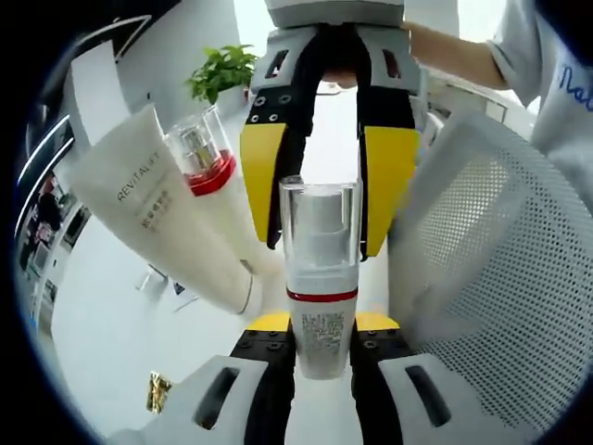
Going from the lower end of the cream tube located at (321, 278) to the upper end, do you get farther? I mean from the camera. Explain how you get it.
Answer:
Ends: upper (320, 176); lower (321, 378)
Axis, lower to upper (right, down, forward): x=-0.04, y=-0.97, z=-0.23
Result: Nope
